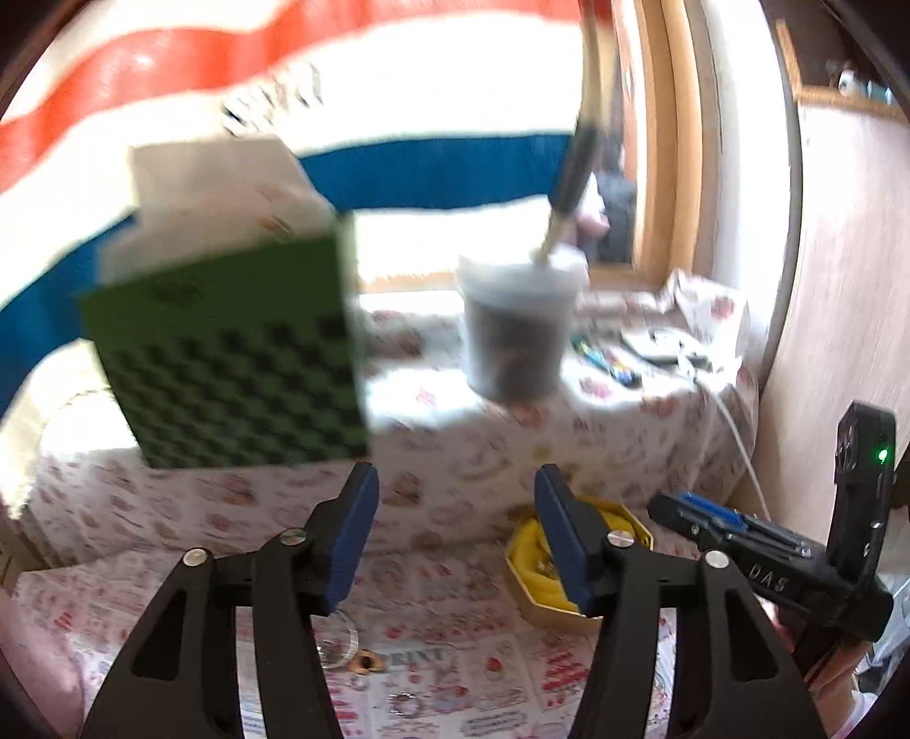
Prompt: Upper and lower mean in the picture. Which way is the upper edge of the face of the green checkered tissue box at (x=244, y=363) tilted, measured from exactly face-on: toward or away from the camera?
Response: Toward the camera.

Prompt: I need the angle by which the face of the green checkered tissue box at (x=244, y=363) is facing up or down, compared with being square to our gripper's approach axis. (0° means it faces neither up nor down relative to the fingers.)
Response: Down by 17°.

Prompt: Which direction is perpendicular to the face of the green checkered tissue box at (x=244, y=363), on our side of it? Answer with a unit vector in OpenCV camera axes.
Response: [0.21, 0.50, -0.84]

